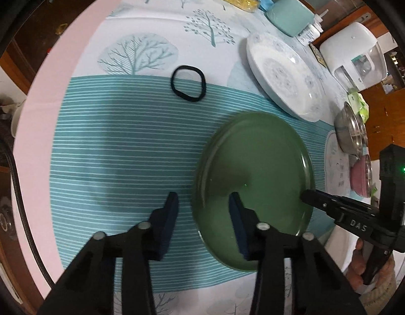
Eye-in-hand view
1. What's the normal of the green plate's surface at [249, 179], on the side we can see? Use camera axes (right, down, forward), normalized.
[0.32, -0.13, -0.94]
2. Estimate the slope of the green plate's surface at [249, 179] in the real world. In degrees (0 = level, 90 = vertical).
2°.
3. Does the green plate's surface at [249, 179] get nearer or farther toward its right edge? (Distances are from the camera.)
Farther.
